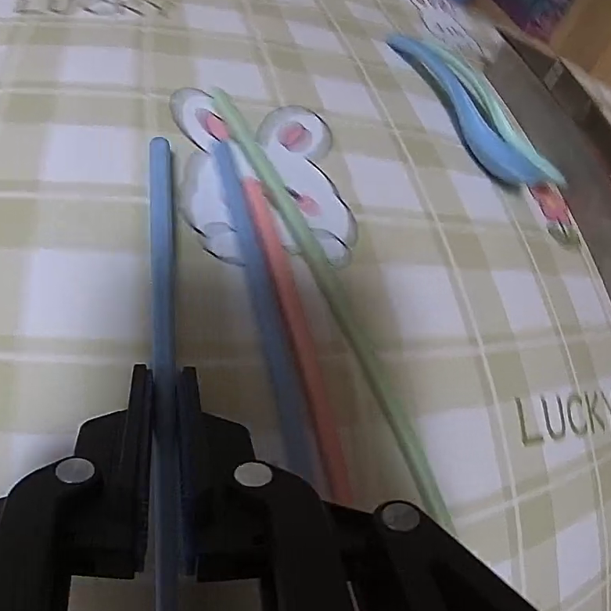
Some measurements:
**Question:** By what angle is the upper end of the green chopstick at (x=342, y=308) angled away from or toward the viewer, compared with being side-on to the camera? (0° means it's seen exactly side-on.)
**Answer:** 17 deg away.

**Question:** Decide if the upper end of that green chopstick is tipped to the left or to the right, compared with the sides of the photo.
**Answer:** Left.

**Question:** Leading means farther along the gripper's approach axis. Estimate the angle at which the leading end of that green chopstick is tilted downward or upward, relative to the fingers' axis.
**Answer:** 45 deg up.

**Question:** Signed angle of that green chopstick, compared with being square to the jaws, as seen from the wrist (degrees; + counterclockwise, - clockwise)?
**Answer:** 27

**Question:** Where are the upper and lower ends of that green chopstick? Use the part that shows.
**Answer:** (x=214, y=90) and (x=446, y=536)

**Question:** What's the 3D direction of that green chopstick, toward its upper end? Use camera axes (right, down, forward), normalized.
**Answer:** [-0.45, -0.86, 0.26]

